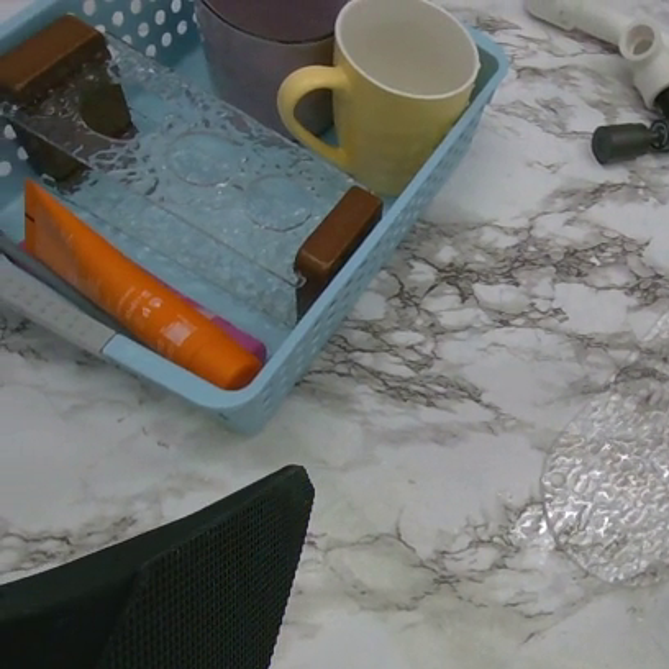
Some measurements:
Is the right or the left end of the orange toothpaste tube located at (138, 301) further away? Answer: Left.
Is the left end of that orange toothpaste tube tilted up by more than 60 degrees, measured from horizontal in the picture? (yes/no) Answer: No.
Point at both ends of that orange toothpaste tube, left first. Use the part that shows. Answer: (6, 198) and (246, 385)
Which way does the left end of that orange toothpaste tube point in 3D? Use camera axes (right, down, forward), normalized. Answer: [-0.73, -0.56, 0.39]
